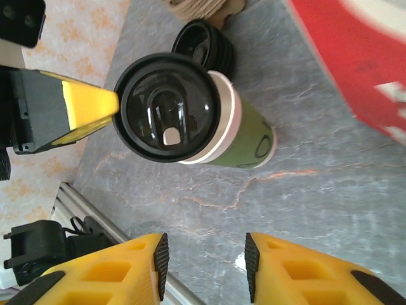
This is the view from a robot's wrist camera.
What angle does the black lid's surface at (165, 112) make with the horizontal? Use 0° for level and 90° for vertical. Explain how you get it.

Normal (right, down, forward): x=0.13, y=0.13, z=-0.98
Up: x=-0.66, y=-0.20, z=-0.73
Result: 53°

